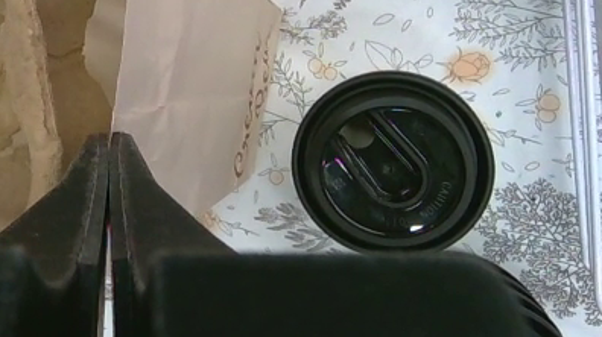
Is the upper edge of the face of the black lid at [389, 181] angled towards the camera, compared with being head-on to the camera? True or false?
True.
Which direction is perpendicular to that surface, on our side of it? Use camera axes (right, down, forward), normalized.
x=-0.07, y=0.15, z=-0.99
